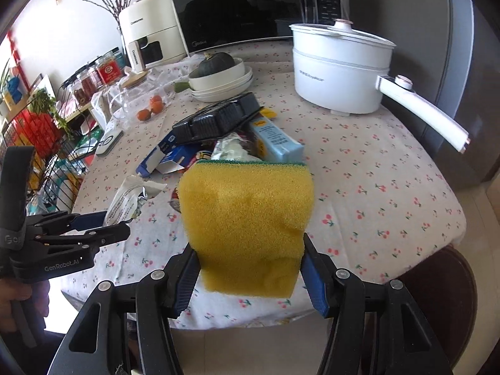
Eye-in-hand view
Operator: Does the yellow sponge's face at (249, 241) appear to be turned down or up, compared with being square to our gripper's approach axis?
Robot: Down.
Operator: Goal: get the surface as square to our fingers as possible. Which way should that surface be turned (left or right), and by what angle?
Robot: Turn it right by 5°.
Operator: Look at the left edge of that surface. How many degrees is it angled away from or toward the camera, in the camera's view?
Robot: Away by 7°.
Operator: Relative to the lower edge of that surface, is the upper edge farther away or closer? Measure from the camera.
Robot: Closer.
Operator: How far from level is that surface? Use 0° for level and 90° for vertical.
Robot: 66°.
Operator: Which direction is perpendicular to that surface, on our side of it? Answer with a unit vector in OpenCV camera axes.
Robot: x=-0.09, y=0.47, z=-0.88
